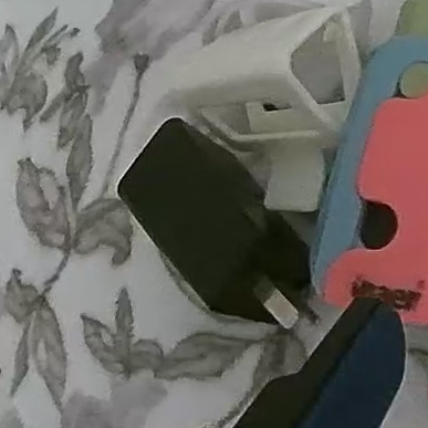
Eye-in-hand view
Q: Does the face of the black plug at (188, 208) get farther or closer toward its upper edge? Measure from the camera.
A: Farther
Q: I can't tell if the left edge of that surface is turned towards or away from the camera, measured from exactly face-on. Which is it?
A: Away
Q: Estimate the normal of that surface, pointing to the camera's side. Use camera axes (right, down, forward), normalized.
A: (-0.50, -0.23, -0.83)
